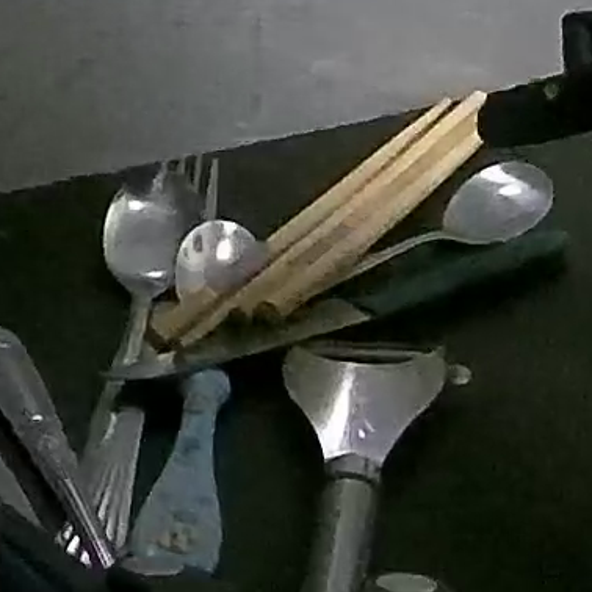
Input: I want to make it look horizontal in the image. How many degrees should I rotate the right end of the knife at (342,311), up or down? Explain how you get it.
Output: Ends: right (565,232); left (113,382)
Result: turn it down by 18 degrees
